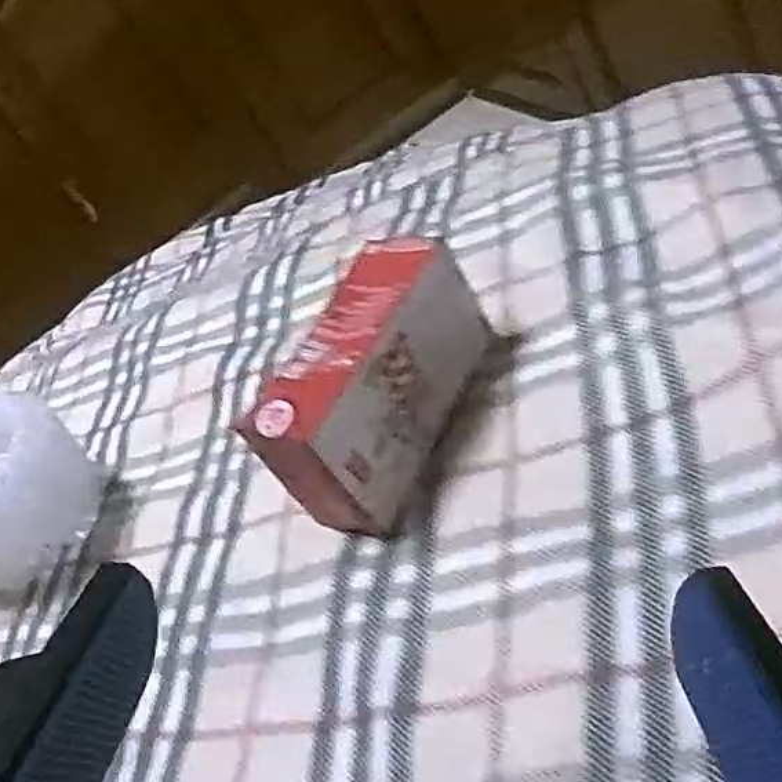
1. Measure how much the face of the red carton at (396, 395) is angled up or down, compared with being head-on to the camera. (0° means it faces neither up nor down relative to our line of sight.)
5° down.
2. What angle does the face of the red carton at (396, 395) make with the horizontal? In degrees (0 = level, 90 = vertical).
89°.
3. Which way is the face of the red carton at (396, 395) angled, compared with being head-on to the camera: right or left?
Right.
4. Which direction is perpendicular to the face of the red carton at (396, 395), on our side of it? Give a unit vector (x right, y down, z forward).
(0.74, 0.06, -0.66)
